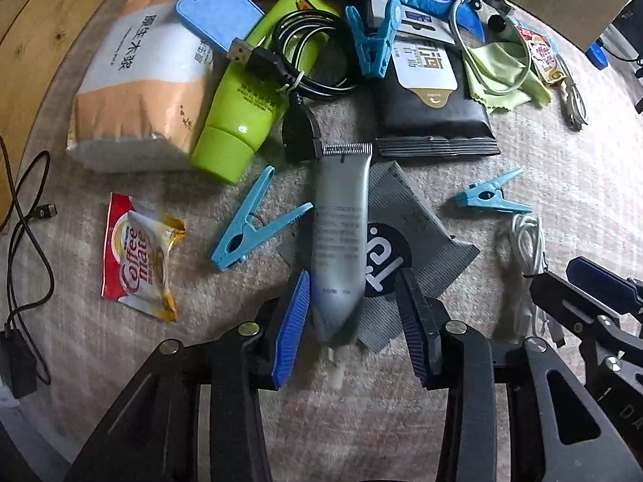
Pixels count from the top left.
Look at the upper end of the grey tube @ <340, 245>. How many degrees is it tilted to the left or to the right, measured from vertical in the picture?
3 deg right.
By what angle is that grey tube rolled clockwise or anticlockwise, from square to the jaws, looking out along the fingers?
3 deg clockwise.
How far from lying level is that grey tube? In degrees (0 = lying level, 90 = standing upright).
3 deg.
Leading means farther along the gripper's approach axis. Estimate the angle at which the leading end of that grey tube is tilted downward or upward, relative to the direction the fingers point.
67 deg up.
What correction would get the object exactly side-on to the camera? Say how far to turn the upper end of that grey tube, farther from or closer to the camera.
Turn it 2 deg farther from the camera.
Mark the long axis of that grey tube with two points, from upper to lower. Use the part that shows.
<346, 142> and <334, 347>
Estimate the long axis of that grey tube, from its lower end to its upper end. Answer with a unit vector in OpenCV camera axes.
(0.06, -1.00, -0.02)
